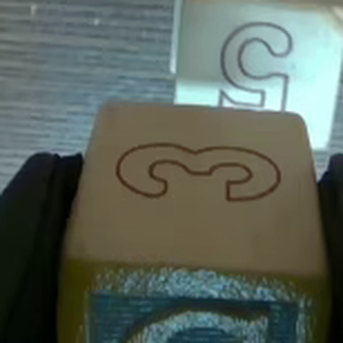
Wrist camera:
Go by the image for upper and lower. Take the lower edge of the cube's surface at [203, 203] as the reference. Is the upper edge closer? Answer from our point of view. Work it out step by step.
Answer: Normal (right, down, forward): x=0.07, y=-0.75, z=-0.66
Result: No
